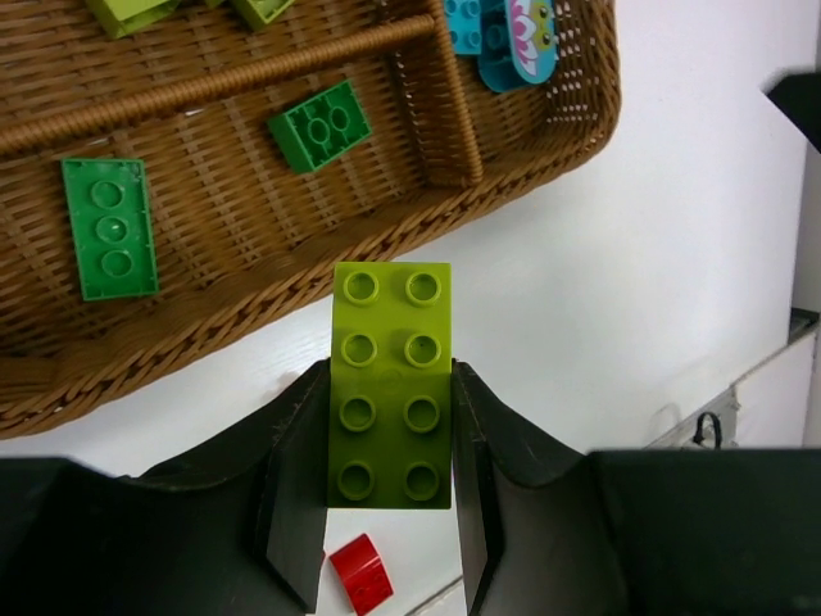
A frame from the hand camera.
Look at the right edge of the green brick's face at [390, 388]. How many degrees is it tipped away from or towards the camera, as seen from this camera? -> 0 degrees
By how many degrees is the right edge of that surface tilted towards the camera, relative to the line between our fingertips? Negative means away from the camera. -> -2
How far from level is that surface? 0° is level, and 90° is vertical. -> 38 degrees
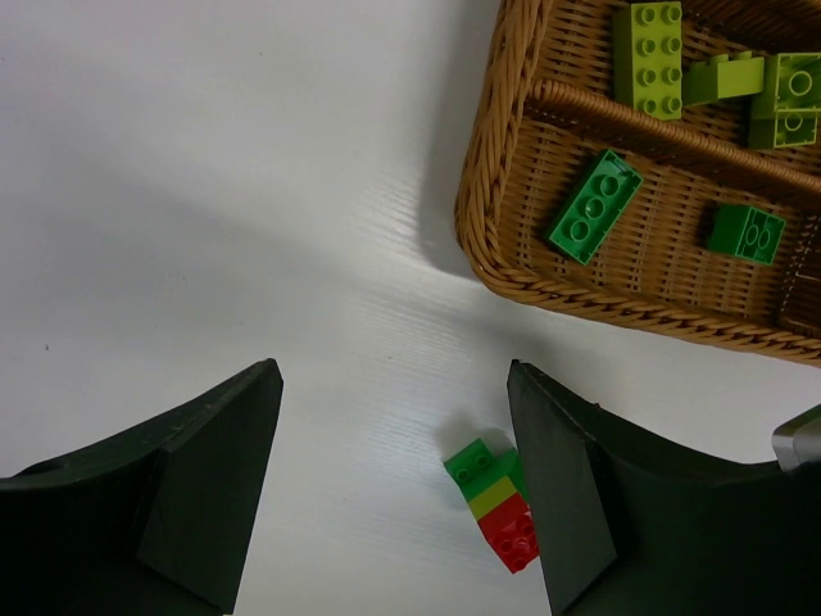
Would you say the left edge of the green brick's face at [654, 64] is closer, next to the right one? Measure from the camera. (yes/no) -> Yes
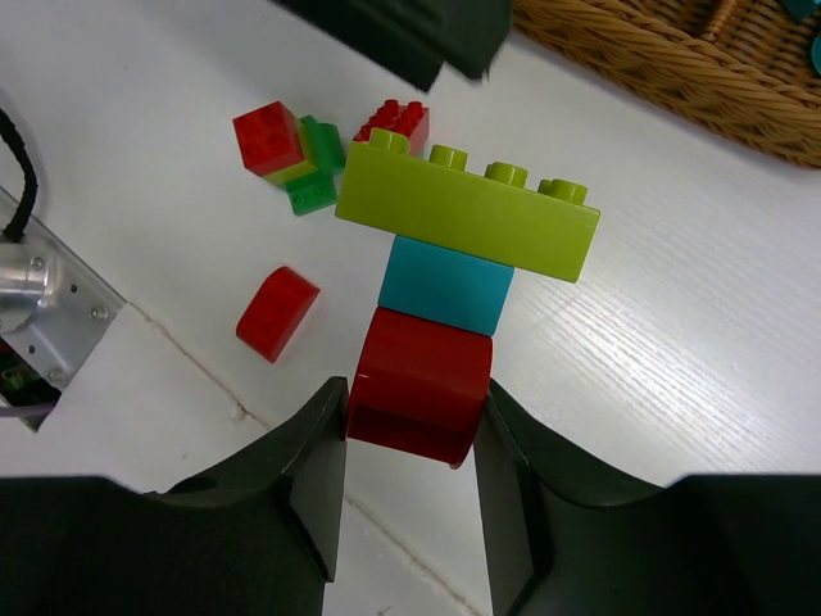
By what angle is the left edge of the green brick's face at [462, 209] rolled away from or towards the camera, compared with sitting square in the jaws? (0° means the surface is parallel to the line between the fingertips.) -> Away from the camera by 5 degrees
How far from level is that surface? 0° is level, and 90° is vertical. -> 19 degrees
